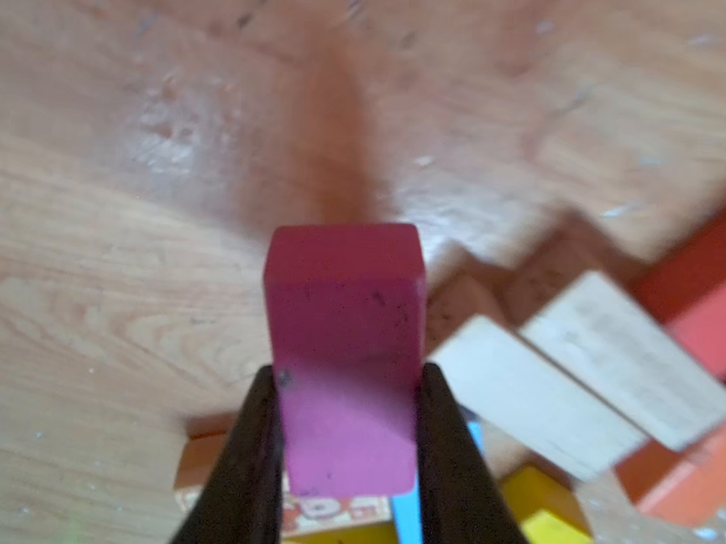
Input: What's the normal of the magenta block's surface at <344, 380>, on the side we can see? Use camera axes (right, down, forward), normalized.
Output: [0.06, 0.62, -0.78]
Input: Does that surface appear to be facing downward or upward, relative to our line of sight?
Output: down
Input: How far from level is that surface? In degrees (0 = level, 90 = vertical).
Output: 1°
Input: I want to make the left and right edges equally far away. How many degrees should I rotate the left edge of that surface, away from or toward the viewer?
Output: turn it away from the viewer by 3°
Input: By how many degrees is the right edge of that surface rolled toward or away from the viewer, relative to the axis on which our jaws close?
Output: away by 3°
